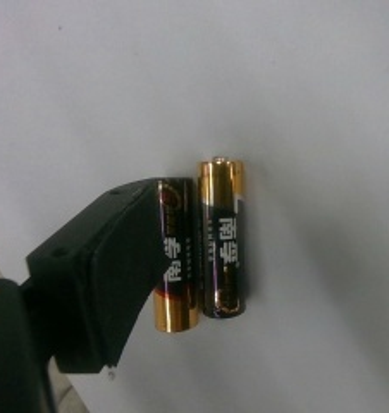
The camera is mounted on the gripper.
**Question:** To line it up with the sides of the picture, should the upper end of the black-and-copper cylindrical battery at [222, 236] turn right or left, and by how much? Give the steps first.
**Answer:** Ends: upper [220, 157]; lower [225, 317]
Result: turn it 2° right

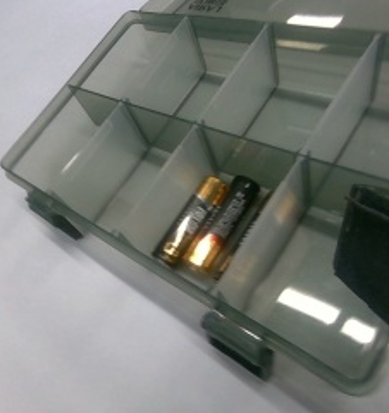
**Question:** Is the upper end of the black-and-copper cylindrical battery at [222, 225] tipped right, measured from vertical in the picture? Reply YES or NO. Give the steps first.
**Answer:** Ends: upper [252, 180]; lower [193, 268]
Result: YES

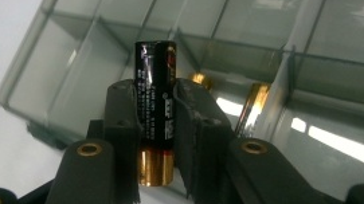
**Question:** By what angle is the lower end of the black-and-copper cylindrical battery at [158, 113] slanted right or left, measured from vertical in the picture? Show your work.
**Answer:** Ends: lower [160, 185]; upper [155, 41]
Result: 2° right

